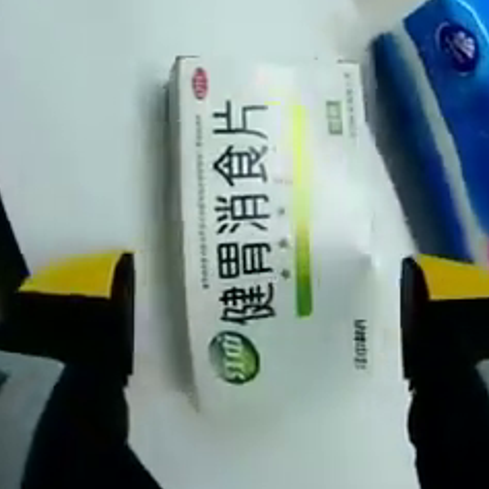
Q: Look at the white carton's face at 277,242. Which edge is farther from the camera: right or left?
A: The right edge.
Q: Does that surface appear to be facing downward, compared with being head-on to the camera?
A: Yep.
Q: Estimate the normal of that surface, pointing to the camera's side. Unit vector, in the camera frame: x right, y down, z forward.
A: (0.24, 0.17, -0.96)
